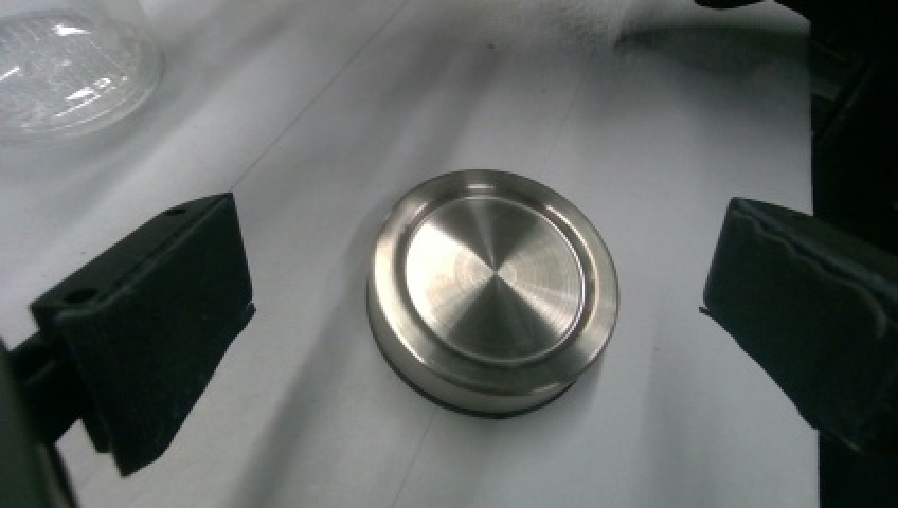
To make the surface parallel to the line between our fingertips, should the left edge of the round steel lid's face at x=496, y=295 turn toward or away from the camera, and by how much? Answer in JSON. {"turn": "away", "degrees": 8}
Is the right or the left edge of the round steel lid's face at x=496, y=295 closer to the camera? Left.
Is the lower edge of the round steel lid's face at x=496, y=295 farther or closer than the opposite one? Closer.
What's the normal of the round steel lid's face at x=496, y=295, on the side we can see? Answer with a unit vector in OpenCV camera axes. [0.14, -0.49, -0.86]
